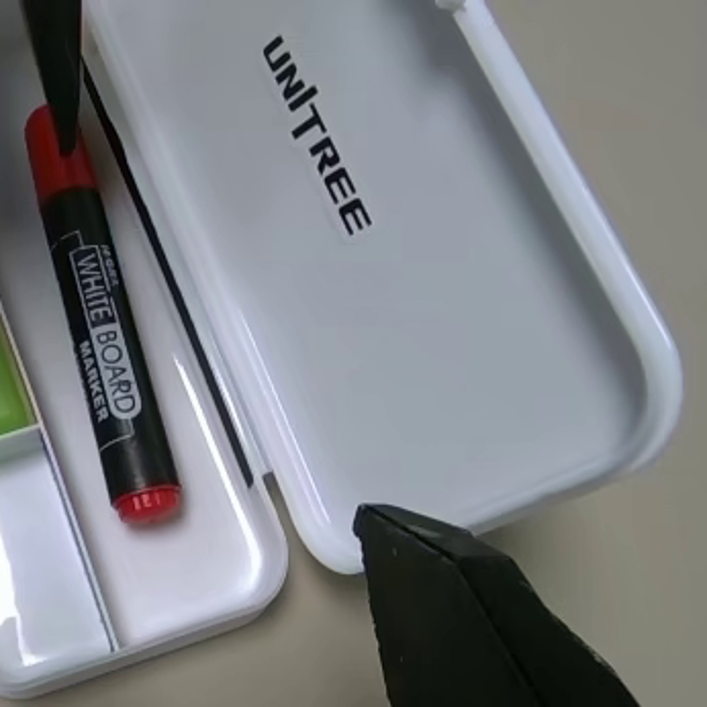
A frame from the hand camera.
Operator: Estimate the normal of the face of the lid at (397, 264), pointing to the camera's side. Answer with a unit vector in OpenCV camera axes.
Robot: (-0.61, 0.01, -0.79)
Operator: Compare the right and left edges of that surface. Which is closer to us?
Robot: Right
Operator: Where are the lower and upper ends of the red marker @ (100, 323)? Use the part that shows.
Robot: (150, 523) and (46, 106)
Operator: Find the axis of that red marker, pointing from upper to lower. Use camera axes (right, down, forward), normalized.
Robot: (0.31, 0.89, -0.33)
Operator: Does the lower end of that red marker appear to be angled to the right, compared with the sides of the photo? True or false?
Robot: True
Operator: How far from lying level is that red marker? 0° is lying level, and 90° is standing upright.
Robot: 1 deg
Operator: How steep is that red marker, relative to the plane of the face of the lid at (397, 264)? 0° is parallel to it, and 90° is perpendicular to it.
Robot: 4 deg
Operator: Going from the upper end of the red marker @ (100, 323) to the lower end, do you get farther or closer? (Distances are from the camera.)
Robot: Closer
